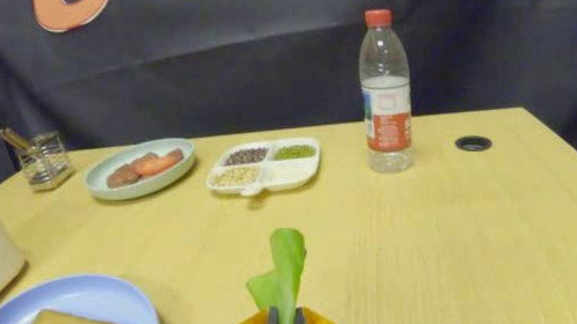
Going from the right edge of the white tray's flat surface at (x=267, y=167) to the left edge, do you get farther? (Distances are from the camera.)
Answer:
Yes.
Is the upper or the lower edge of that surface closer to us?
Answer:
Lower.
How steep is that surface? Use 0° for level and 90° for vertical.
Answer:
1°.
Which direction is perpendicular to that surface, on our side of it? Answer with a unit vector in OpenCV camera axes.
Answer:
[-0.18, -0.88, -0.43]
